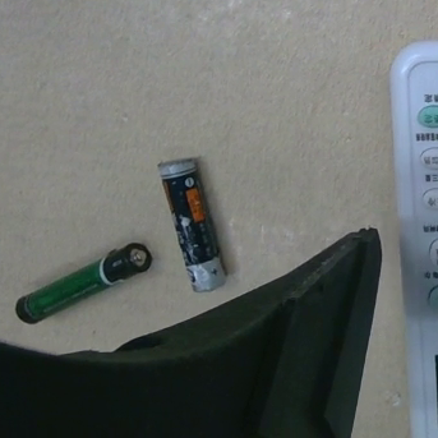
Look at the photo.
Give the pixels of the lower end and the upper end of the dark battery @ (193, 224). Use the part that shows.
(210, 290) and (177, 159)
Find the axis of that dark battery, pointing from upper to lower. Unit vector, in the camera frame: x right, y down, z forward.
x=0.24, y=0.95, z=0.20
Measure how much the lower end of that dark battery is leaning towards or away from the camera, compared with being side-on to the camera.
12° away
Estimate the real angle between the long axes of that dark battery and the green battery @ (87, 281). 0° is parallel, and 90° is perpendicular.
73°
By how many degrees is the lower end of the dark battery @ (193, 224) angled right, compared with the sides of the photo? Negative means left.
14
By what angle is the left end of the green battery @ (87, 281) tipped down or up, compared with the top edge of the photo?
26° down
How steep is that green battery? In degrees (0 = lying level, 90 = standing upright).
1°
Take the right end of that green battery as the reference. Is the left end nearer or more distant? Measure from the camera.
More distant
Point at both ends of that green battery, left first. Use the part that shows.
(17, 315) and (148, 251)
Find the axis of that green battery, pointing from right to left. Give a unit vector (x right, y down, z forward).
x=-0.77, y=0.40, z=0.51
